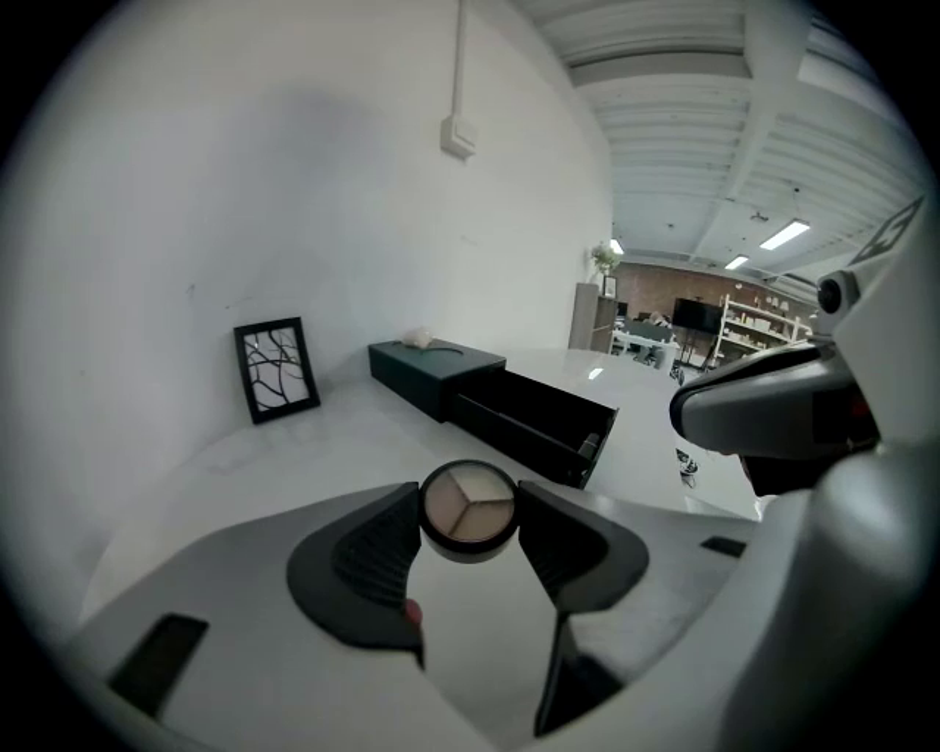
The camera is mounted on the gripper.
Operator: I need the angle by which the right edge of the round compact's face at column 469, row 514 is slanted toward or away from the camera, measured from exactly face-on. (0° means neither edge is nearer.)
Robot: Toward by 7 deg.
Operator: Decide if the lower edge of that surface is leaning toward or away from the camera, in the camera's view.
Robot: Toward.
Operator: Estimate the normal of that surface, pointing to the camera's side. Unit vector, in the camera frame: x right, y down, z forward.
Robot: [-0.11, -0.75, -0.65]
